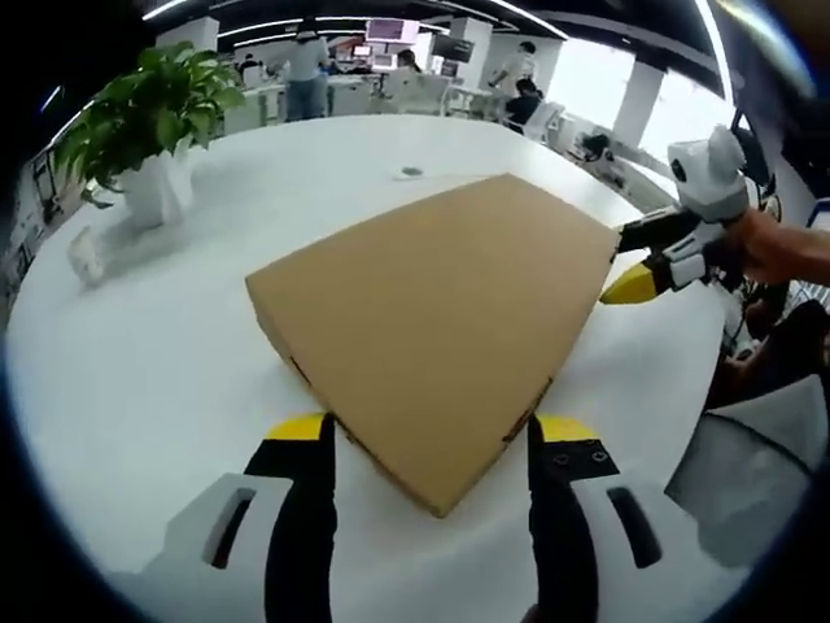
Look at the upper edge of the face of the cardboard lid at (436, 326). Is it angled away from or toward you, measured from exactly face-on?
away

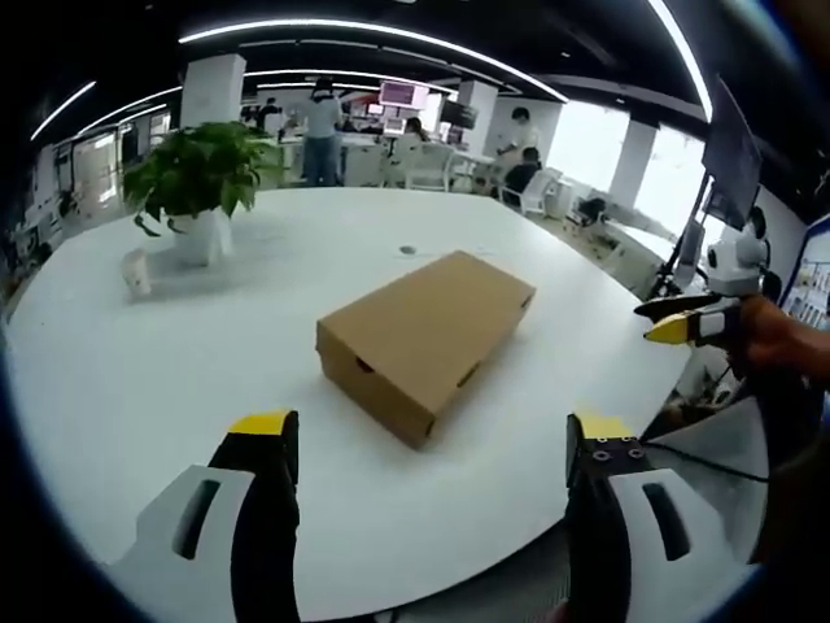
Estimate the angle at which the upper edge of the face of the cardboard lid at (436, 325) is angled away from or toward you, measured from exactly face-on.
49° away

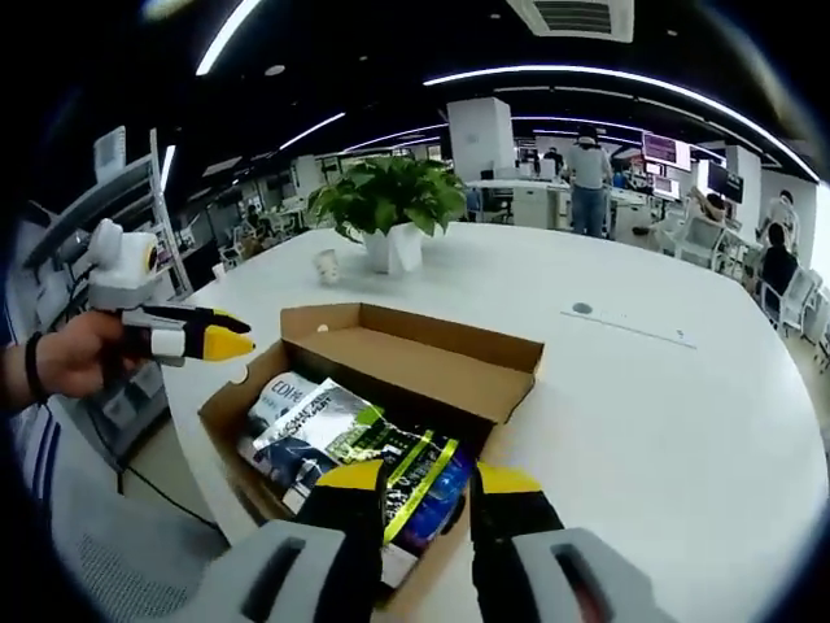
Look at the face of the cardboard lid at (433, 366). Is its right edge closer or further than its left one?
further

